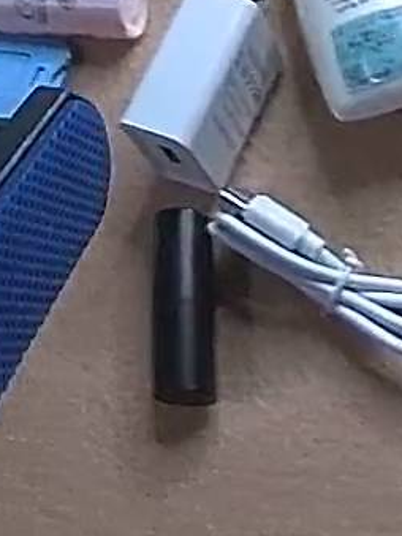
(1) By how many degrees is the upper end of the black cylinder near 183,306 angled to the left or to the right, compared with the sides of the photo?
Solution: Left by 1 degree.
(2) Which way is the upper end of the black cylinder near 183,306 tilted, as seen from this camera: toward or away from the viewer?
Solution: Away.
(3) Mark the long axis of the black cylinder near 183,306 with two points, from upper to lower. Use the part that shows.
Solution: 182,207 and 187,404
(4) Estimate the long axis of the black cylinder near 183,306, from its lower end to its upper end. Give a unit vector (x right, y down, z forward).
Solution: (0.01, -0.95, 0.30)
